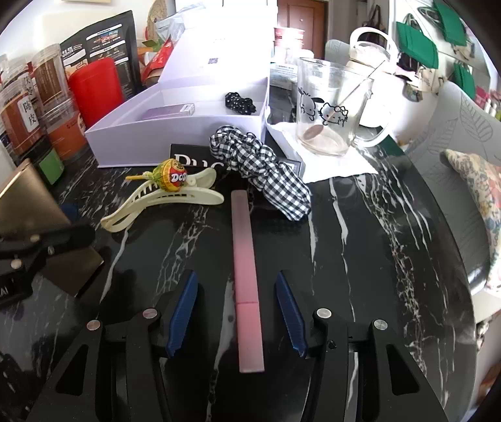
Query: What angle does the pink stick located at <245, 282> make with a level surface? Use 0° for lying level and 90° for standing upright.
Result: 0 deg
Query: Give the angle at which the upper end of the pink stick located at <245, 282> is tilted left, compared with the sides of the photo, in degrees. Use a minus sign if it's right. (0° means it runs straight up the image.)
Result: 4
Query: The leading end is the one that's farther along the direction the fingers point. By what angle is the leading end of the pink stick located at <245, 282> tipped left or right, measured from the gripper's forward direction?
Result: Left by 3 deg
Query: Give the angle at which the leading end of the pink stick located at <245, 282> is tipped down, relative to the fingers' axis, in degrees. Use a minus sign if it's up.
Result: -37
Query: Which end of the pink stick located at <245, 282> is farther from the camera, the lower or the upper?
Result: Upper
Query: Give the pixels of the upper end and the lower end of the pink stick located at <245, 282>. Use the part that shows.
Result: <238, 190> and <251, 372>
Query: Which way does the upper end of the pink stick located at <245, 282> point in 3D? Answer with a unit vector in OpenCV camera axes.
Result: x=-0.09, y=-0.75, z=0.65
